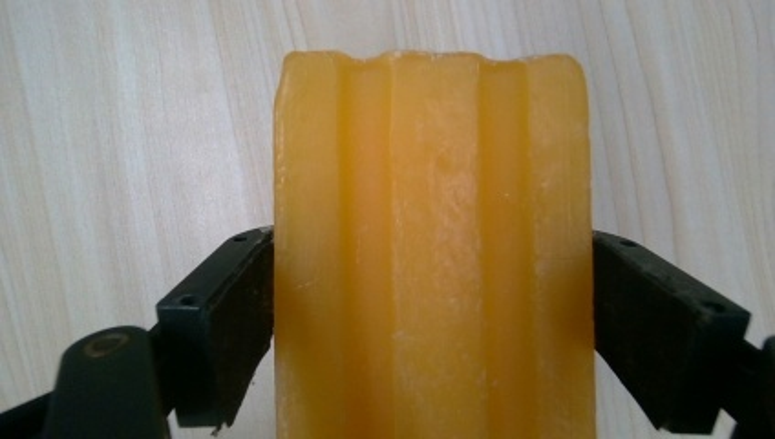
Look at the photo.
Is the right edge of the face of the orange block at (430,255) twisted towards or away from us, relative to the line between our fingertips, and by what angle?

0°

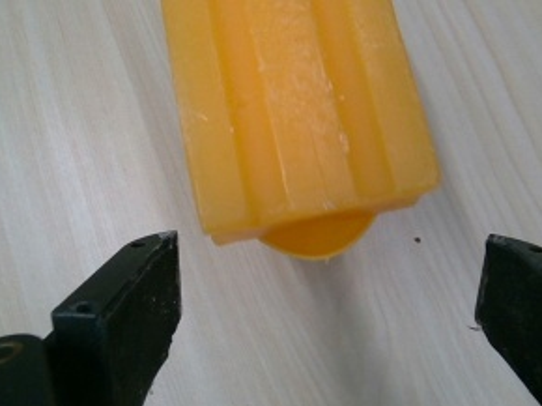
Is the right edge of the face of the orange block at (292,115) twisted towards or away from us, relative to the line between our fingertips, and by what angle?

0°

